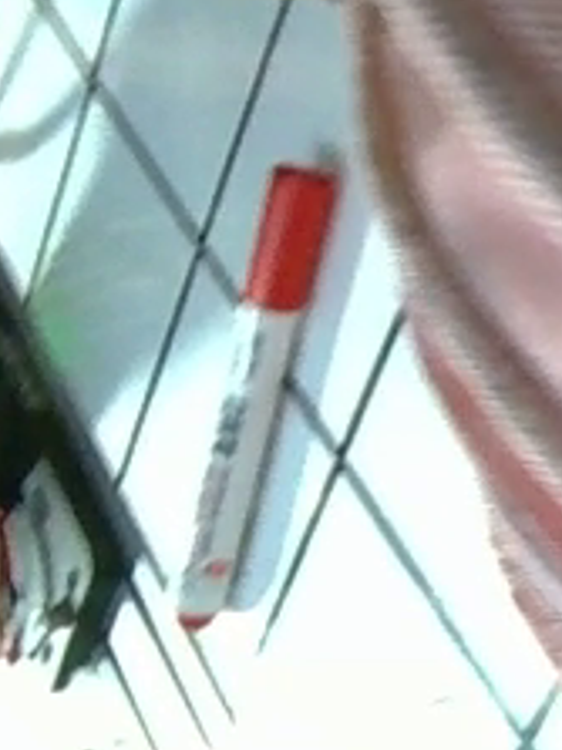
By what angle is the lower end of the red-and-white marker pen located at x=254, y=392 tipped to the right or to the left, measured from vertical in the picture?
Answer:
13° to the left.
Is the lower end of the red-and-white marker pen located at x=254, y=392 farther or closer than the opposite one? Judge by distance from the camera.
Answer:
Farther.
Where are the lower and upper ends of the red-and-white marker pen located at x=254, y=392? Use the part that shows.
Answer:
x=198, y=631 and x=308, y=165
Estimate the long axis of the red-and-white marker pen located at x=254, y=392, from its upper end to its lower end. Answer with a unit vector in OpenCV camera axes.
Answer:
[-0.19, 0.89, 0.42]
